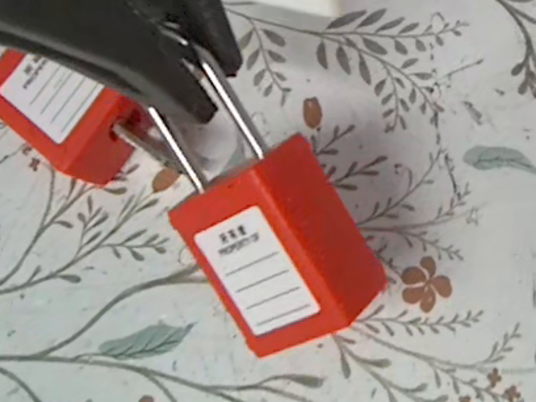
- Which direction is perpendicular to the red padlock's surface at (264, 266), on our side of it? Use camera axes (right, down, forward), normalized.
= [-0.56, 0.47, -0.68]
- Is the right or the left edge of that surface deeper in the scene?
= the left edge
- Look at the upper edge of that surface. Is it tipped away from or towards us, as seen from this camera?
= towards us
